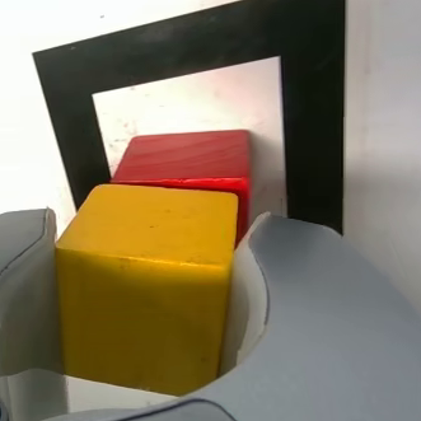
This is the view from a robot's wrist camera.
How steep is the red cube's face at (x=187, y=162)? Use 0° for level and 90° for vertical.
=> 90 deg
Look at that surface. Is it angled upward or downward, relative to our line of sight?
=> Up
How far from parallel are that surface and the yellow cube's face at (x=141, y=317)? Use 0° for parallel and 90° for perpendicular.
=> 84 deg
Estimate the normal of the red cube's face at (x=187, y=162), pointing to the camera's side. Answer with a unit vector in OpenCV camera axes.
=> [-0.01, -0.89, -0.46]
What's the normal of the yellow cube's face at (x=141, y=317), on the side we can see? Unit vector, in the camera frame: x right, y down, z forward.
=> [-0.05, 0.37, -0.93]
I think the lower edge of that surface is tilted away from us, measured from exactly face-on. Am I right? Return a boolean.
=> True
